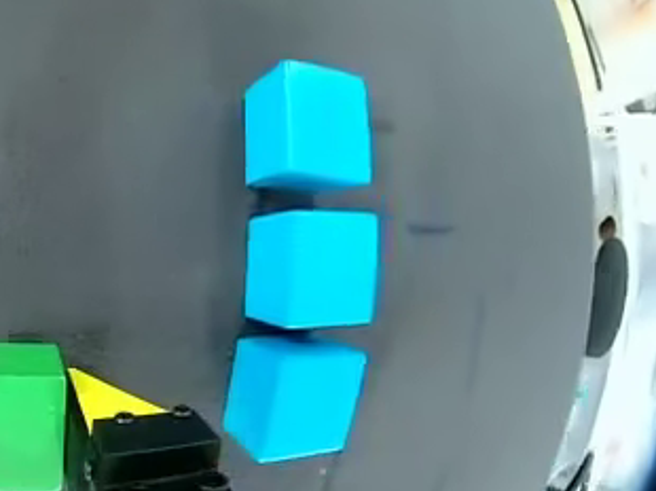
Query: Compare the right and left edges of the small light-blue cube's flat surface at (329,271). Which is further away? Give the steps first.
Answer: Normal (right, down, forward): [0.55, 0.02, -0.83]
Result: right
